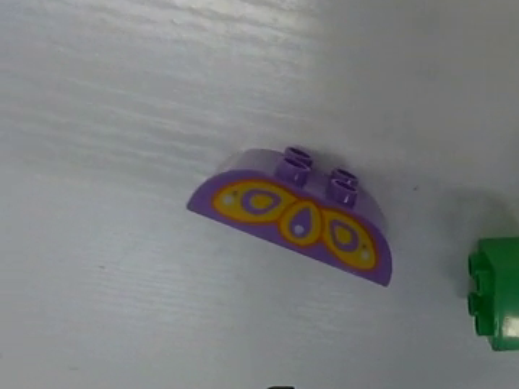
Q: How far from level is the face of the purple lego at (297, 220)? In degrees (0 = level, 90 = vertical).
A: 2°
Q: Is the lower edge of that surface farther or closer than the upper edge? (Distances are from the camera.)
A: Farther
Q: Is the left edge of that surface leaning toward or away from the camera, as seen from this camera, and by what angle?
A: Away by 6°
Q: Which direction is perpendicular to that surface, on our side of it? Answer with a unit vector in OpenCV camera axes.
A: x=-0.15, y=0.24, z=-0.96
